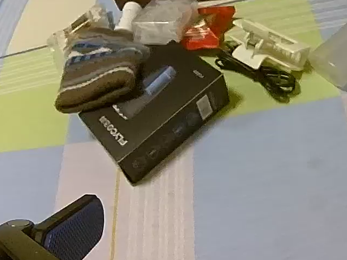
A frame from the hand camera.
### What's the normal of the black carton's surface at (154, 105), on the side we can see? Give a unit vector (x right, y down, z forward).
(-0.28, -0.53, -0.80)

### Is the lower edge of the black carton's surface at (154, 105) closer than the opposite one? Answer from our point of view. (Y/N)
Y

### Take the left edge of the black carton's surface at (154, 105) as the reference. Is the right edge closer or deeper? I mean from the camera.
closer

